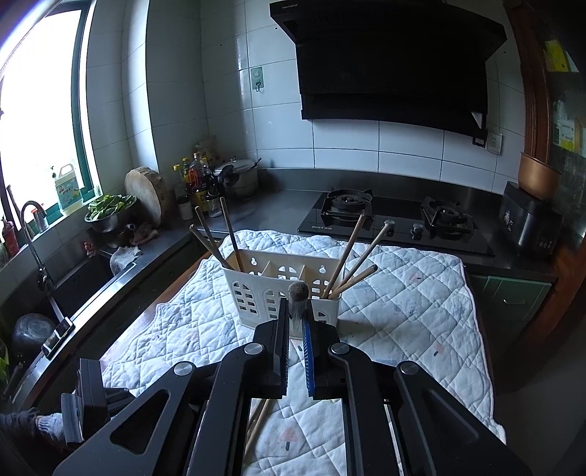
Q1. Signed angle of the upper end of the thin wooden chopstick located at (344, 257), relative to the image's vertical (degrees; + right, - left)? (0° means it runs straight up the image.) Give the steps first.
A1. Ends: upper (364, 214); lower (323, 299)
Result: 26

